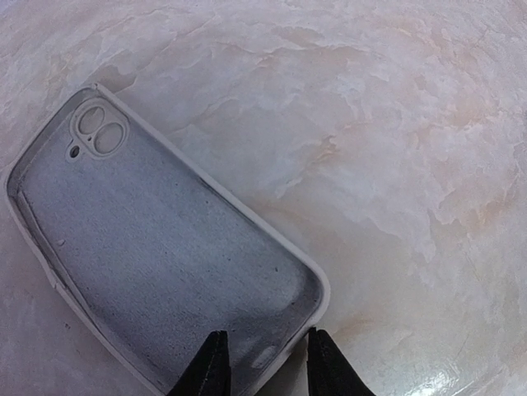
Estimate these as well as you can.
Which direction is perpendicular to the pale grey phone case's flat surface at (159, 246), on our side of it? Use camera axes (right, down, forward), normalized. x=0.02, y=-0.28, z=-0.96
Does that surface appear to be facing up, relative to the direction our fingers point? yes
